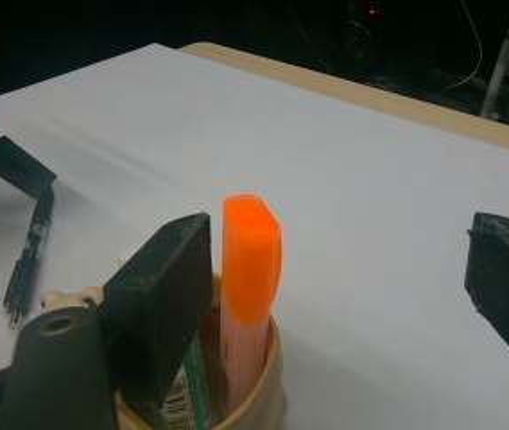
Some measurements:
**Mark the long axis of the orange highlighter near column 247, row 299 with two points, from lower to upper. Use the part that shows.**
column 238, row 414 and column 255, row 196

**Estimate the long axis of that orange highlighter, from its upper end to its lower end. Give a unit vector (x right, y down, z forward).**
(-0.07, 0.85, 0.51)

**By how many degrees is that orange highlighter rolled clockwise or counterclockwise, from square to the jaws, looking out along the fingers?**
7 deg CW

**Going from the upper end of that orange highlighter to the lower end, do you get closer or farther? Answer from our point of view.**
farther

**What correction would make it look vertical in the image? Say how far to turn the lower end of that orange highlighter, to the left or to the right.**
turn it 5 deg right

